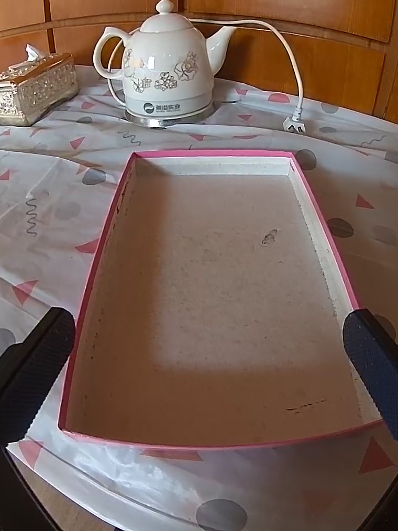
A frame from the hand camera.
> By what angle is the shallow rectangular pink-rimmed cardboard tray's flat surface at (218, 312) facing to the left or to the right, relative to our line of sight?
3 degrees to the right
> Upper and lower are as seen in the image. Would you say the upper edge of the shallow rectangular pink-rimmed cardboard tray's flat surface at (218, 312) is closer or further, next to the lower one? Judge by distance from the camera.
further
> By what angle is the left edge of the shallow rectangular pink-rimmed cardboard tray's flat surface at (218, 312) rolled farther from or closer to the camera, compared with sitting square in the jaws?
0 degrees
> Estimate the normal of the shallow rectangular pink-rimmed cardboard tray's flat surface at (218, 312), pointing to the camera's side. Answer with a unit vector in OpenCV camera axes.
[-0.01, -0.65, -0.76]
